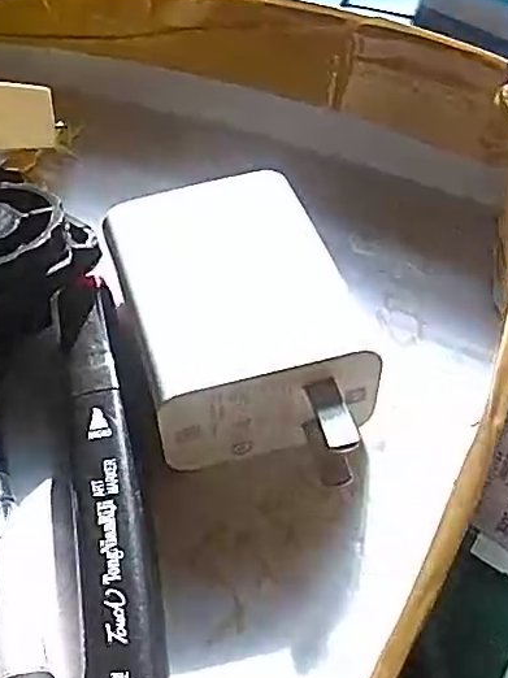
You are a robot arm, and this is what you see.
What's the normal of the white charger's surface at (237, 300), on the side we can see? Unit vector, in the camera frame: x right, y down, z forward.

[0.00, -0.64, -0.77]

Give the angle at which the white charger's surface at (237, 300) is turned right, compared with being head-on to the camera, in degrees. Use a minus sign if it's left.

-2

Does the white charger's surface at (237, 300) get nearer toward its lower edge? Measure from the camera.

yes

